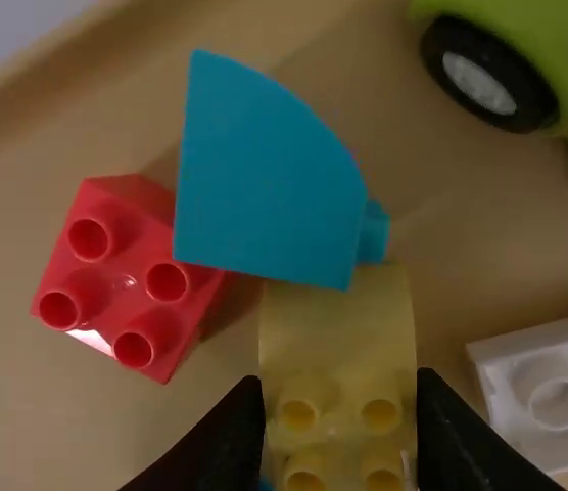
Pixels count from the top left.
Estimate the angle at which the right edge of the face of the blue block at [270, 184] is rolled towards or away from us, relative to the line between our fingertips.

0 degrees

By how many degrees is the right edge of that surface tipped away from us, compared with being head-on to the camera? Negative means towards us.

-9

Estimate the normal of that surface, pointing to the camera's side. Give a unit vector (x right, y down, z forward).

(-0.12, 0.19, -0.97)

